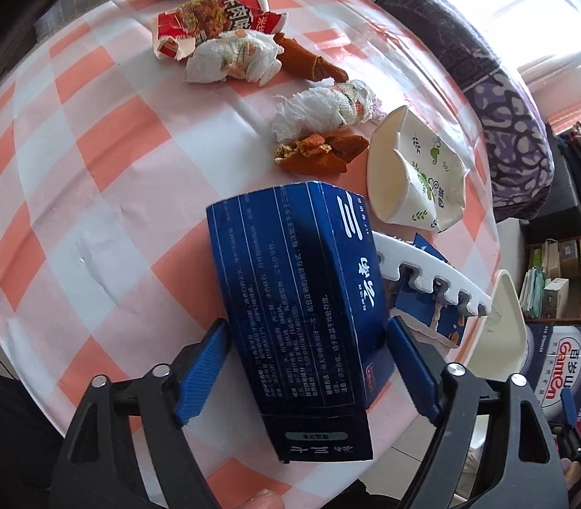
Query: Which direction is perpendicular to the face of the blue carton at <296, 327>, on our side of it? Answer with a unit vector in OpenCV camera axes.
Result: (-0.28, 0.05, -0.96)
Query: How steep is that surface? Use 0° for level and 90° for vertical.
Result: 35°
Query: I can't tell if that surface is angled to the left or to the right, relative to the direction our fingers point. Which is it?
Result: Left
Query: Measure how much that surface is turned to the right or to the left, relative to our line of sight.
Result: 16° left
